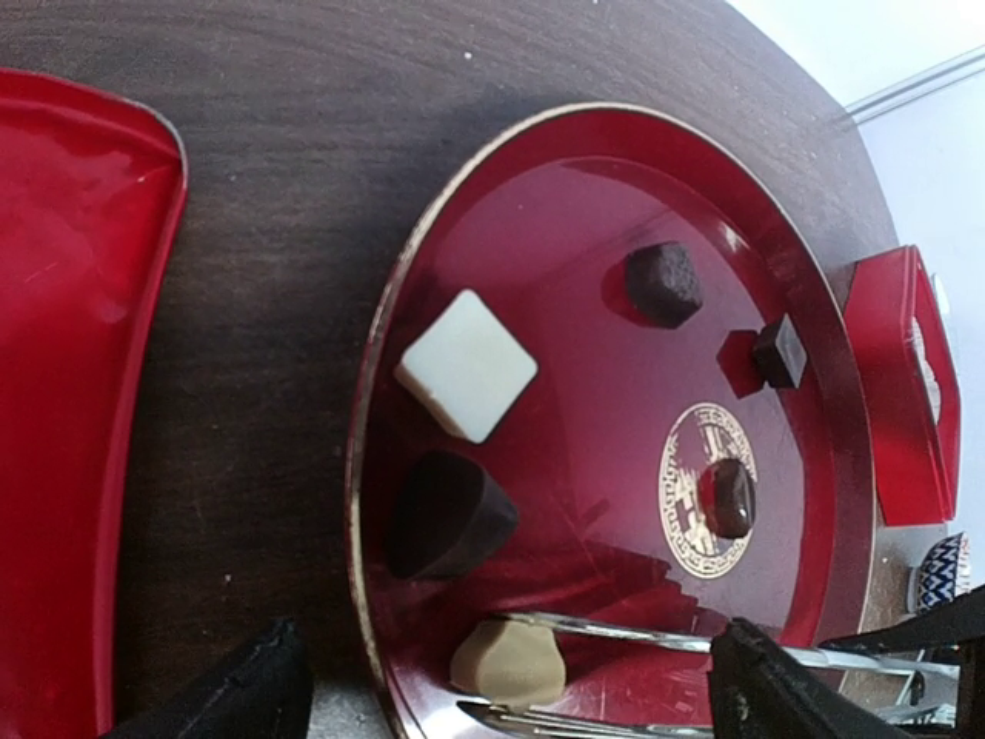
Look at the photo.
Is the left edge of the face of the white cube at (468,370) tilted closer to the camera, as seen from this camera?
yes
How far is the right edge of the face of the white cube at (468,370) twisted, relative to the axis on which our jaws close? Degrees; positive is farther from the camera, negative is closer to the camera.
33
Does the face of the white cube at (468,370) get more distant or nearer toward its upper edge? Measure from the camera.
more distant
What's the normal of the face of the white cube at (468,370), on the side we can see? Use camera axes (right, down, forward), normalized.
(0.52, -0.20, -0.83)
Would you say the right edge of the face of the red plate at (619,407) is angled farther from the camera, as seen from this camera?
yes
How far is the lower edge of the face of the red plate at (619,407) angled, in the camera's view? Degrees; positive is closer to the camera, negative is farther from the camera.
12
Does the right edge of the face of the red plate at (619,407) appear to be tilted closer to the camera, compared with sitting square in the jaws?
no
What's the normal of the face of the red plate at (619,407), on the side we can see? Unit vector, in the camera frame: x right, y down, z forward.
(0.54, -0.19, -0.82)
